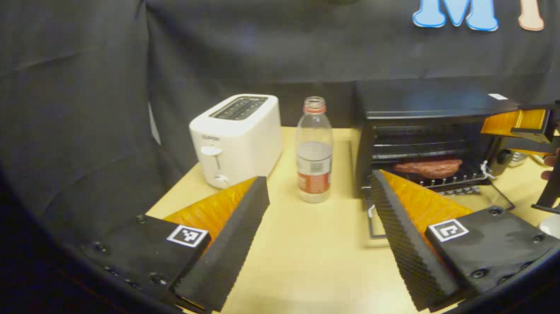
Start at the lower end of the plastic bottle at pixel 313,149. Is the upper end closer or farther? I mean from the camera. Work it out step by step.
Ends: upper 314,96; lower 312,202
Axis, lower to upper (right, down, forward): (-0.04, -0.87, -0.50)
Result: closer
